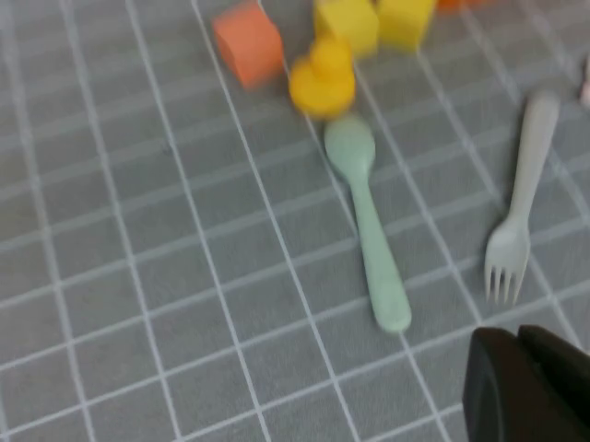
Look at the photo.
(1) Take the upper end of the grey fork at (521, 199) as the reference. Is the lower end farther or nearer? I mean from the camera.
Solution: nearer
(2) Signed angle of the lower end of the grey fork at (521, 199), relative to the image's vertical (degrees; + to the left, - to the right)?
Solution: 14
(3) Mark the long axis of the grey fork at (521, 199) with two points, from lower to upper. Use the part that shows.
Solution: (495, 302) and (549, 90)
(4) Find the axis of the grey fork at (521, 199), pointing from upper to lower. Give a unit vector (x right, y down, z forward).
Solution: (-0.35, 0.87, -0.35)
